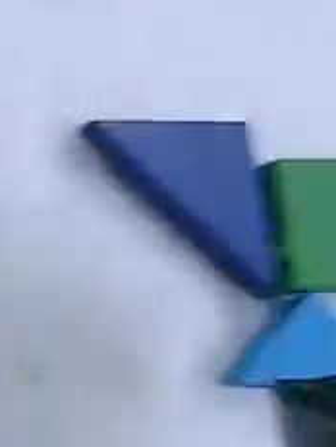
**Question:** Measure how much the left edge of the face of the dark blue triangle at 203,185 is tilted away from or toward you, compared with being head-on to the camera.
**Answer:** 37° toward me.

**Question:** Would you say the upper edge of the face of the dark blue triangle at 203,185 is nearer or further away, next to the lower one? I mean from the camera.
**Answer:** Further away.

